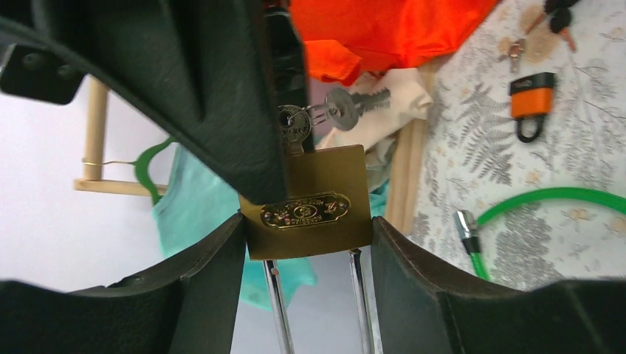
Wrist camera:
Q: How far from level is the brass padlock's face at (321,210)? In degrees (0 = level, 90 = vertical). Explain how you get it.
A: Normal (right, down, forward): [0.04, 0.18, -0.98]
Up: [-0.96, -0.11, -0.25]
Result: 79°
